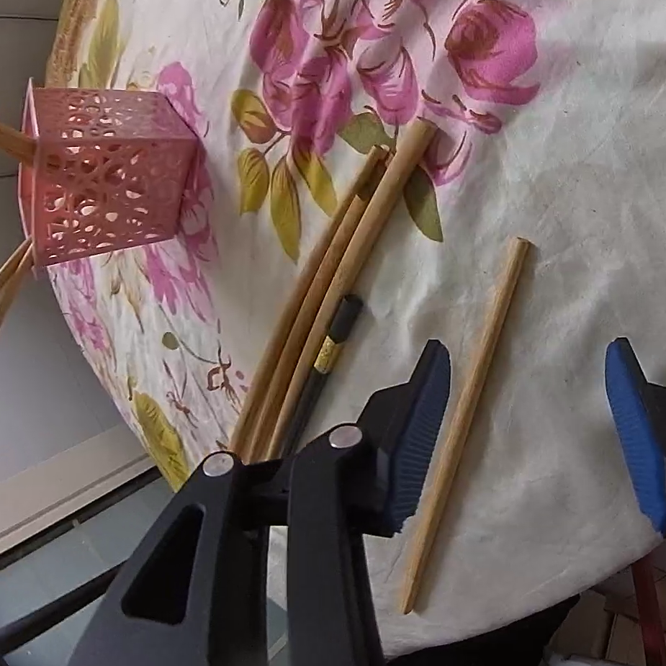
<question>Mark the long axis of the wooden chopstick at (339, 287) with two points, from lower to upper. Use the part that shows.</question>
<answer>(267, 458) and (430, 122)</answer>
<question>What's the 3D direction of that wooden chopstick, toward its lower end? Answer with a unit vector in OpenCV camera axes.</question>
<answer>x=-0.35, y=0.68, z=0.64</answer>
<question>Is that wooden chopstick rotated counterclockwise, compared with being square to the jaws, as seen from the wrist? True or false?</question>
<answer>False.</answer>
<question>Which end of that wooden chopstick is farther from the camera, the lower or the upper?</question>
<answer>Lower.</answer>
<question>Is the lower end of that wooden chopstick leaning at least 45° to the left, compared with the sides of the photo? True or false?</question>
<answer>False.</answer>
